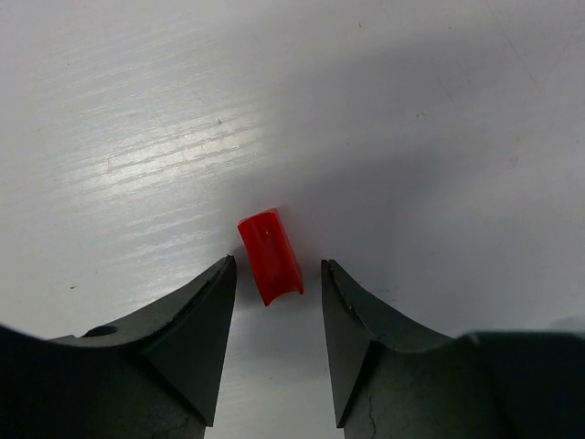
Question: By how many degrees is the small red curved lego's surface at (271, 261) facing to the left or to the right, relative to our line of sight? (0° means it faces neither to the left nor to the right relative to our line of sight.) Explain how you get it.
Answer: Normal (right, down, forward): [-0.03, 0.19, -0.98]
Result: 5 degrees left

